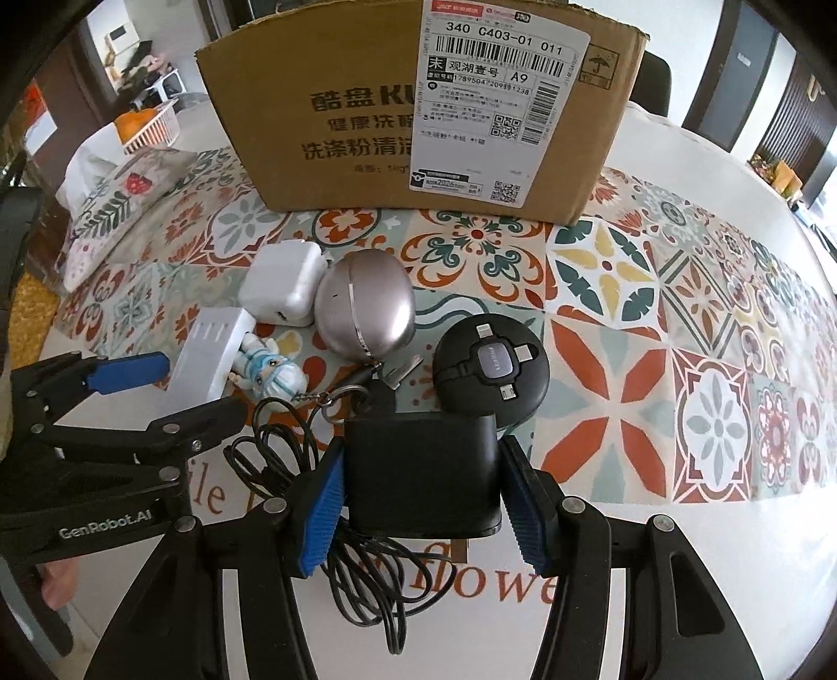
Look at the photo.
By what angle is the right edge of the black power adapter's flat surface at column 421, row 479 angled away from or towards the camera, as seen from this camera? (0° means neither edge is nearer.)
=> towards by 6 degrees
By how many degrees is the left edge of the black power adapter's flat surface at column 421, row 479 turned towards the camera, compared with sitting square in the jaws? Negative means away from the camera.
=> -6
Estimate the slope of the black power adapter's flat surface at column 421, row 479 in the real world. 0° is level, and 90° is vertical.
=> 7 degrees
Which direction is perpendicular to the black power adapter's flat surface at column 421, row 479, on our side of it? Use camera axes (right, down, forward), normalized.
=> [-0.11, -0.33, -0.94]
